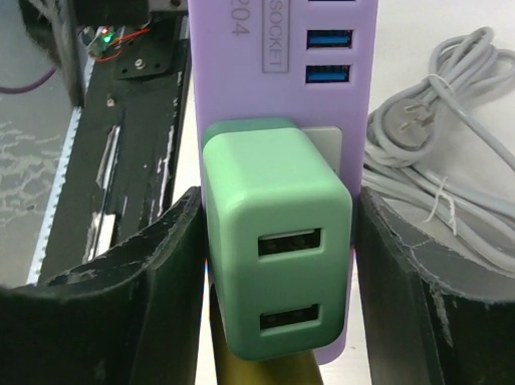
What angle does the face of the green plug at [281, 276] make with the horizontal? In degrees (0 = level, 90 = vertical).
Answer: 56 deg
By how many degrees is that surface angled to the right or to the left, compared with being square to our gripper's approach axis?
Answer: 14 deg to the right
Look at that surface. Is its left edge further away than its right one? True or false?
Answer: false
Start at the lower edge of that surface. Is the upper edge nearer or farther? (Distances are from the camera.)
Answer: nearer
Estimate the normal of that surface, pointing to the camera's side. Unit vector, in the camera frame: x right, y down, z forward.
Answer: x=0.16, y=0.47, z=-0.87
